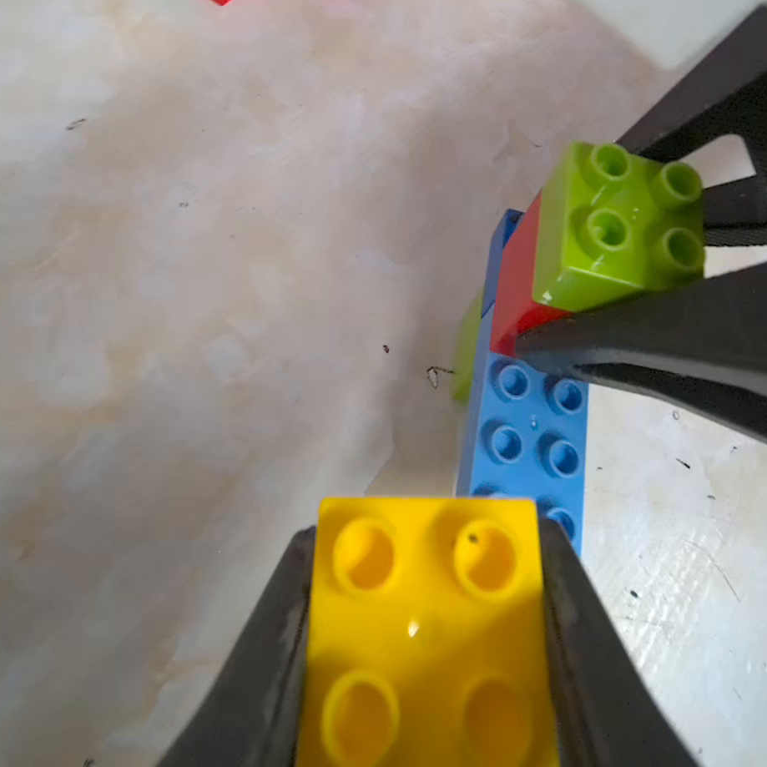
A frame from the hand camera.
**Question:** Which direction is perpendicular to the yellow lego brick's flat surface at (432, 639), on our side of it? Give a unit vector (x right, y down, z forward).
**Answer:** (-0.01, -0.30, -0.96)

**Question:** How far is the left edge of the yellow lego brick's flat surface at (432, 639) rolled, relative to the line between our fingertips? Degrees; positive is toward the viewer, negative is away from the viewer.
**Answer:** 3

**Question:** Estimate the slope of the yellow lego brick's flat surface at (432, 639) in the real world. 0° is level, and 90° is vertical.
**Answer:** 9°

